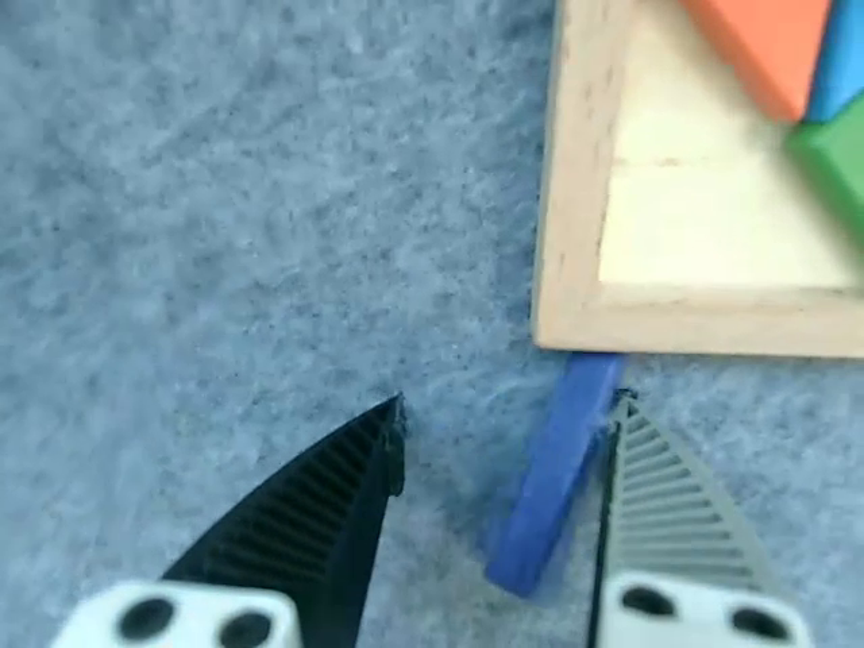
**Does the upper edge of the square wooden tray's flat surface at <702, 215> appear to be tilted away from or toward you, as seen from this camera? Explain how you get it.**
Normal (right, down, forward): (-0.04, 0.38, -0.92)
Result: Toward.

